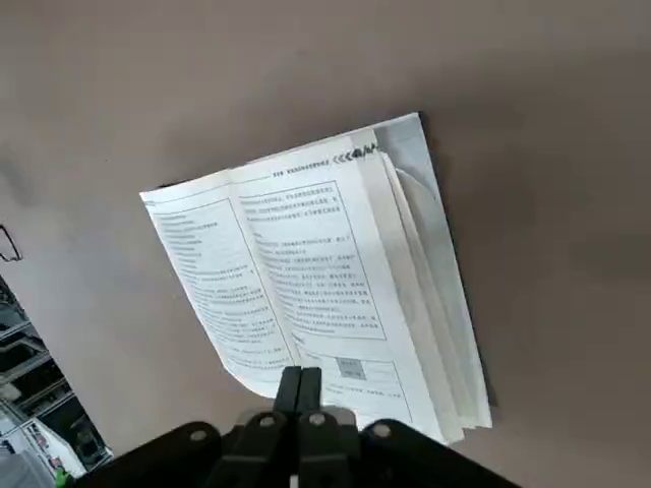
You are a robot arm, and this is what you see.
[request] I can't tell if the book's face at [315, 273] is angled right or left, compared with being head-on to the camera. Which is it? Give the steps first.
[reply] Normal (right, down, forward): [-0.57, 0.37, -0.73]
Result: Left.
